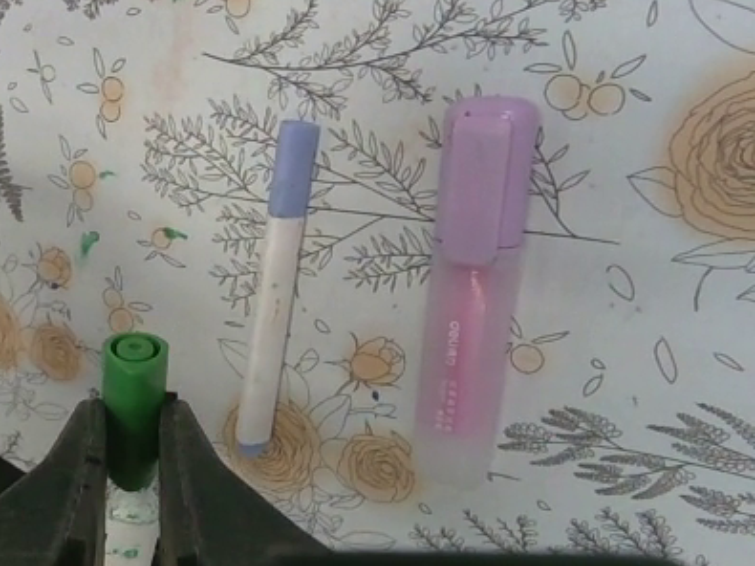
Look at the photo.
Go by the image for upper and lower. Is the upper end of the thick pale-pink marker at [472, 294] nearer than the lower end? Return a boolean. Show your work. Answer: Ends: upper [498, 98]; lower [445, 483]
Axis, lower to upper (right, down, forward): x=0.07, y=-0.94, z=-0.33
Result: True
